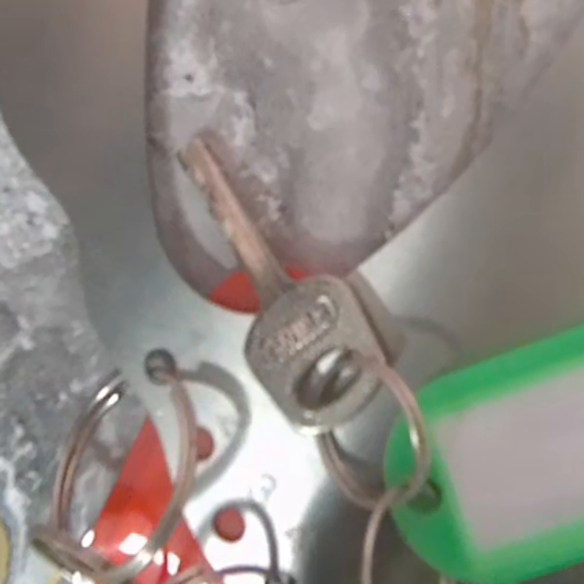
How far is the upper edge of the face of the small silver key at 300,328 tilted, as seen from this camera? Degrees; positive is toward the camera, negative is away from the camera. 12
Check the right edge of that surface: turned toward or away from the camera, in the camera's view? toward the camera
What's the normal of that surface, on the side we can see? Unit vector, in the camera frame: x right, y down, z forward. (-0.23, 0.17, -0.96)
